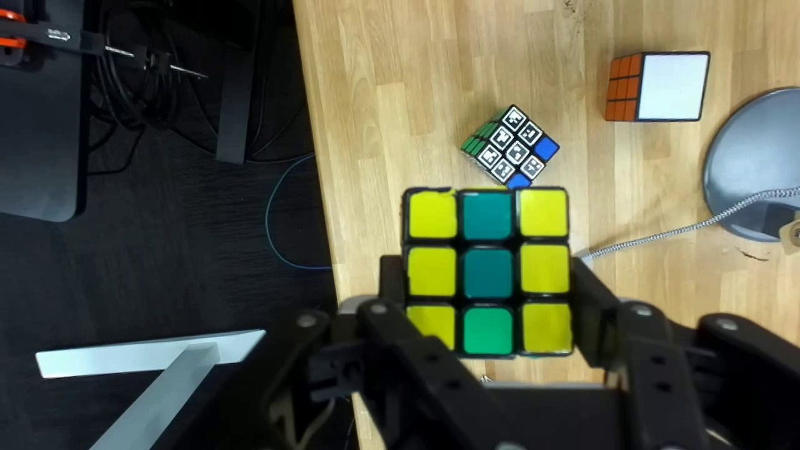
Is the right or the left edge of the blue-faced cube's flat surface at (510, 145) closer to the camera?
the left edge
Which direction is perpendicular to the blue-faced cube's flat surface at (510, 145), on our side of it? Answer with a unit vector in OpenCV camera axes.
[0.08, 0.16, -0.98]
